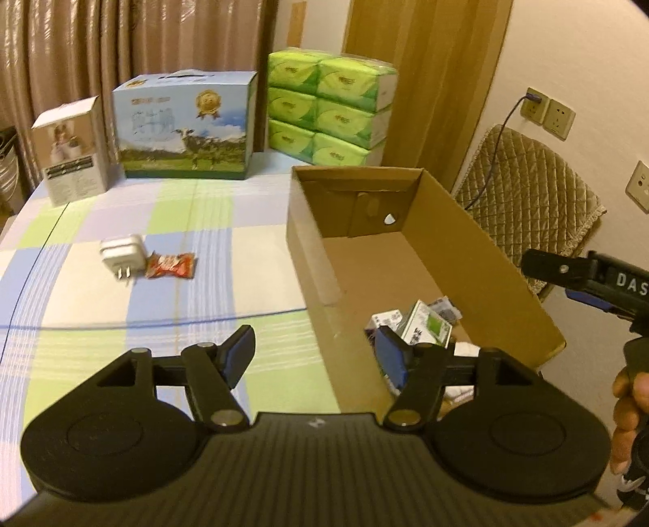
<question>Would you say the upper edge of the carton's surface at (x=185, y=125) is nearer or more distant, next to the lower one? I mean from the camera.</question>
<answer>nearer</answer>
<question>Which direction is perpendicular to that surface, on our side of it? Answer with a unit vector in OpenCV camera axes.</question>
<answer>(0.09, 0.70, -0.71)</answer>
